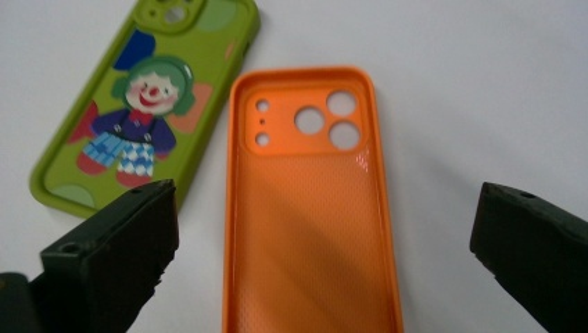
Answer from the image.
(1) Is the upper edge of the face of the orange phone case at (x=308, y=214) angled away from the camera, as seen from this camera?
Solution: Yes
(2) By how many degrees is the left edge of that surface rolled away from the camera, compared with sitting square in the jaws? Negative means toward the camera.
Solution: 4
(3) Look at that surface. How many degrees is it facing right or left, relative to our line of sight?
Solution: 0°
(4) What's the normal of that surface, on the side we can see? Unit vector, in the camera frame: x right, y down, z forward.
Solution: [-0.05, -0.32, -0.94]
